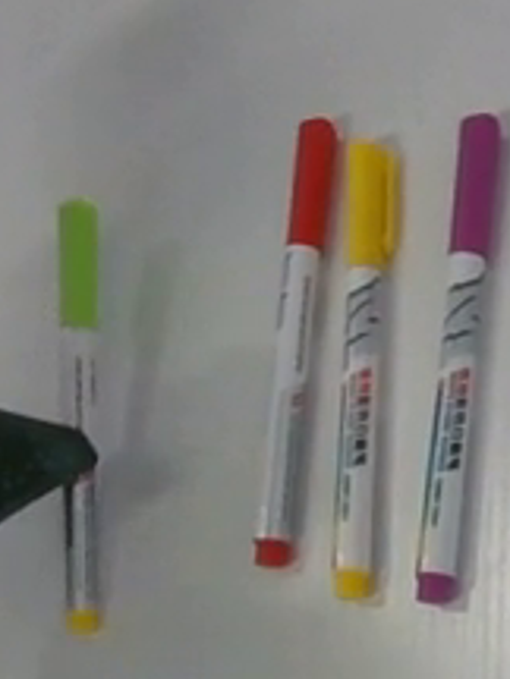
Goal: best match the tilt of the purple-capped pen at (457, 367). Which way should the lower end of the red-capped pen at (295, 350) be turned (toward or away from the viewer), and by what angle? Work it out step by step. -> Ends: lower (273, 567); upper (319, 119)
Axis, upper to lower (right, down, forward): x=-0.13, y=0.94, z=-0.32
Other ends: lower (432, 604); upper (485, 113)
Other axis, upper to lower: x=-0.15, y=0.93, z=-0.32
Result: 0°.
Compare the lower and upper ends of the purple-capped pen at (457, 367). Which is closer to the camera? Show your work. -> Ends: upper (485, 113); lower (432, 604)
Axis, lower to upper (right, down, forward): x=0.15, y=-0.93, z=0.32
Result: The lower end.
